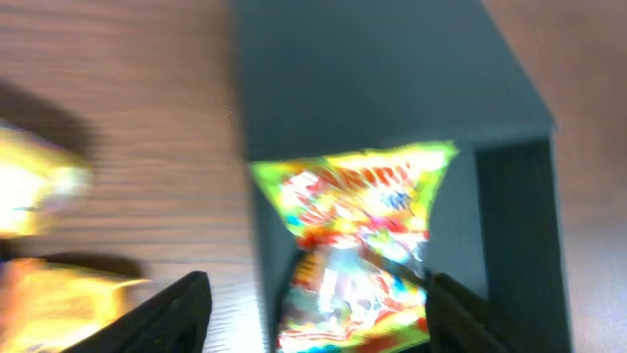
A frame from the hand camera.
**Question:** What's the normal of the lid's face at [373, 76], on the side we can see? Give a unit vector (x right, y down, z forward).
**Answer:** (0.14, -0.46, -0.88)

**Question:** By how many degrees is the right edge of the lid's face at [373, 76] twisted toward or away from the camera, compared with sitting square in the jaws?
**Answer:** 8° away from the camera

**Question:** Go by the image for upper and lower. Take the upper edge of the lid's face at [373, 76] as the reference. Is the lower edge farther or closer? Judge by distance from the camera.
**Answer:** closer

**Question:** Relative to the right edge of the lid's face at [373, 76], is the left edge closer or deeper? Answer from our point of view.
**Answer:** closer

